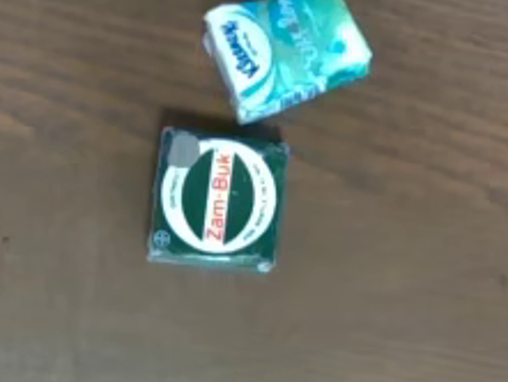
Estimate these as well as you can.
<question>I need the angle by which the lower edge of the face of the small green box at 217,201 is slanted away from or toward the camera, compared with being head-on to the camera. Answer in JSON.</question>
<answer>{"direction": "toward", "degrees": 12}</answer>
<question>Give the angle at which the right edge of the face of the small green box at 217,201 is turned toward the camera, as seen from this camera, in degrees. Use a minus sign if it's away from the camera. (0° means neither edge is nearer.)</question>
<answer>-6</answer>
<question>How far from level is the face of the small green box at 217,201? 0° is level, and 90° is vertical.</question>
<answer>1 degree</answer>
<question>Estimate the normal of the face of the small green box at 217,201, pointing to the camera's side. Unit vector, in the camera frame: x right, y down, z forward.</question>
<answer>(0.15, -0.22, -0.96)</answer>
